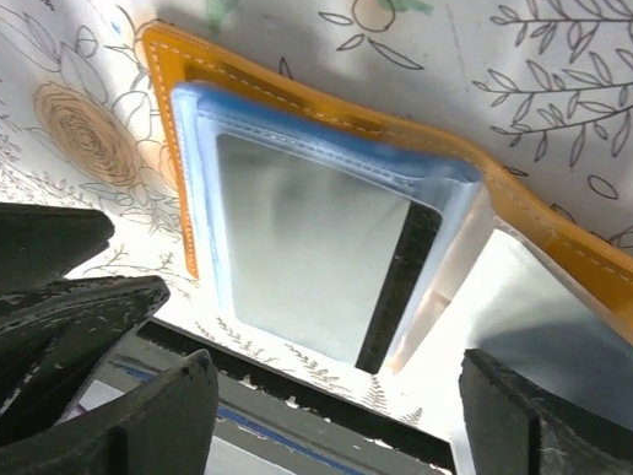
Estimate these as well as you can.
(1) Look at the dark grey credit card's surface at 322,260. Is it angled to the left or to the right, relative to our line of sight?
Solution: Left
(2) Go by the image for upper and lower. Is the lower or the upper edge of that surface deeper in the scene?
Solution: Lower
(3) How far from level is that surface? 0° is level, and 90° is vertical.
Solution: 2°
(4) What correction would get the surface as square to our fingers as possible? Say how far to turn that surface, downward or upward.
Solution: Turn it up by 3°
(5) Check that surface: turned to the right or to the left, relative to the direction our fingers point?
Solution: Left
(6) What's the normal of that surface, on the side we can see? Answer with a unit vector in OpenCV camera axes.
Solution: [-0.40, 0.69, -0.61]
